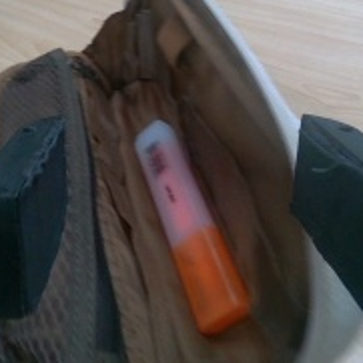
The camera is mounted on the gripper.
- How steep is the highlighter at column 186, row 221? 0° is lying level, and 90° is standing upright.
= 3 degrees
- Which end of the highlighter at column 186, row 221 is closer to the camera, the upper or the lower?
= the lower end
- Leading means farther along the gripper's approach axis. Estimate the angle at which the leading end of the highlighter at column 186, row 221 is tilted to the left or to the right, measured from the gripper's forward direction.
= 17 degrees to the left
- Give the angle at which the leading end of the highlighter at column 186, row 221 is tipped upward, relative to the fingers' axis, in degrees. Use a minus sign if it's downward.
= 26
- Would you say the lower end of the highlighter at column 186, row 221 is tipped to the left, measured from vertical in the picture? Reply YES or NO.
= NO
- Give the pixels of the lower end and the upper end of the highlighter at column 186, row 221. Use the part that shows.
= column 229, row 329 and column 148, row 124
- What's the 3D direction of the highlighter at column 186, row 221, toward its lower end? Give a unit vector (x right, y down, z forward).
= (0.32, 0.76, -0.57)
